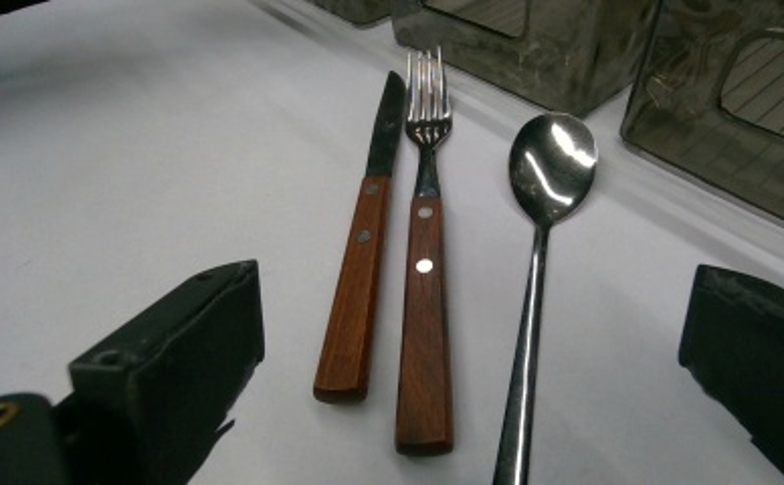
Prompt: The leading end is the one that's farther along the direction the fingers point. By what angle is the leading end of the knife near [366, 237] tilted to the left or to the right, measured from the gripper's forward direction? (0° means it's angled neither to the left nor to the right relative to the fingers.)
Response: 3° right.

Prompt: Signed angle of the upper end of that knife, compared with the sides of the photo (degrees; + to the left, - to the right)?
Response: -10

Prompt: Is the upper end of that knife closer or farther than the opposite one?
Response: Farther.

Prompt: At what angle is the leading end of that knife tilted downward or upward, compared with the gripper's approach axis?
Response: 29° up.

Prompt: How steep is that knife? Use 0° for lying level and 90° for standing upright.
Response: 3°.

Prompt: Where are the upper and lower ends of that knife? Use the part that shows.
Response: [397, 72] and [336, 403]

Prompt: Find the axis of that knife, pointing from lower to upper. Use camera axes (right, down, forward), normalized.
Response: (0.09, -0.73, 0.68)

